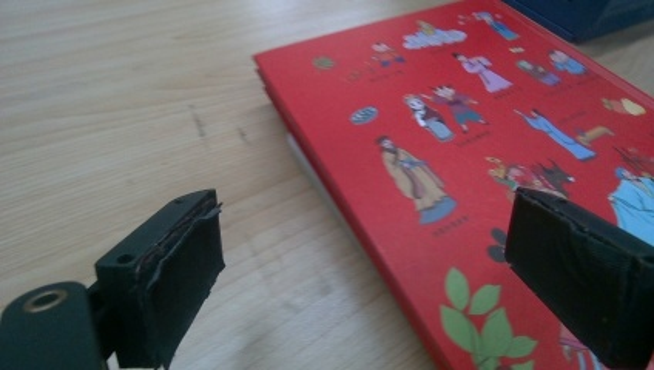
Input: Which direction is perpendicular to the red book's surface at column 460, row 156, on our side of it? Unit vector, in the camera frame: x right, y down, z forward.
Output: [0.02, -0.56, -0.83]
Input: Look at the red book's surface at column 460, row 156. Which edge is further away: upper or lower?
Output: upper
